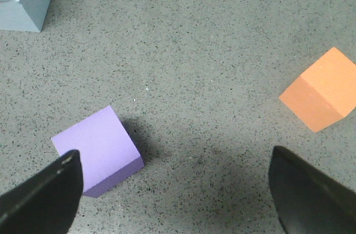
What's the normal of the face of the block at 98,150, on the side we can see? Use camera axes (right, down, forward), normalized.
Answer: x=0.06, y=-0.30, z=-0.95
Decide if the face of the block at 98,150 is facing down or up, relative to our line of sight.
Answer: up
